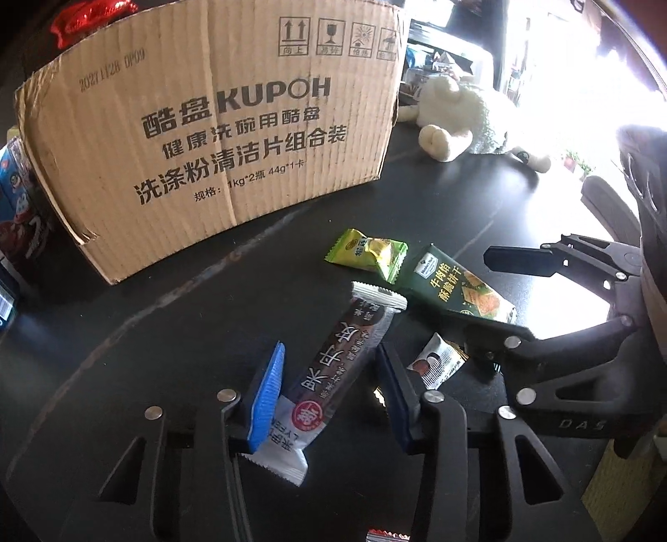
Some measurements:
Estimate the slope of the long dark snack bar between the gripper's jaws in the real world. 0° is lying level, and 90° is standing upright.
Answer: 11°
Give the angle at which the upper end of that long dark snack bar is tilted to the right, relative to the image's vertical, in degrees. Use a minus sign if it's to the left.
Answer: 34
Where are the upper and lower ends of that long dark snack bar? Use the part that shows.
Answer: 385,286 and 263,470
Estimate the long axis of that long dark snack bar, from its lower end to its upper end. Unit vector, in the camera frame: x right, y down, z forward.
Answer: x=0.54, y=-0.76, z=0.37
